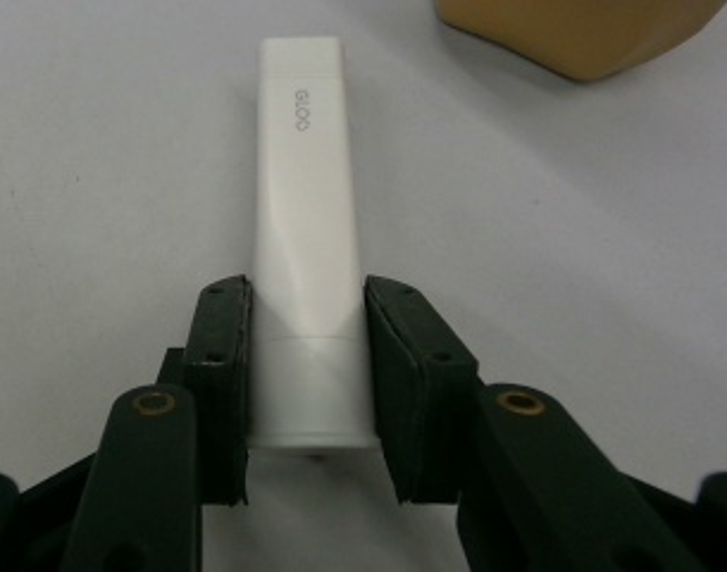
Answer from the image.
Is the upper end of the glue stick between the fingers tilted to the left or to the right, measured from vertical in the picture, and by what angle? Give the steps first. Ends: upper (299, 36); lower (314, 449)
Result: 2° to the left
